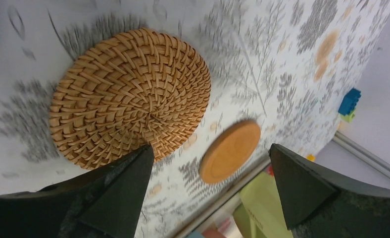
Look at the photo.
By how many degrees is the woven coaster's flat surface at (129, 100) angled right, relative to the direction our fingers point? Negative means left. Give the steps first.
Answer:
Normal (right, down, forward): x=0.57, y=0.52, z=-0.64
Fingers: x=0.05, y=-0.76, z=0.65
Result: 39
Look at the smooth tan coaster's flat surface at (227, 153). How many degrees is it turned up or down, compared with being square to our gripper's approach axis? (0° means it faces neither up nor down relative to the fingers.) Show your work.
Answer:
Normal (right, down, forward): x=0.57, y=0.56, z=-0.60
Fingers: x=0.05, y=-0.76, z=0.65
Result: up by 4 degrees
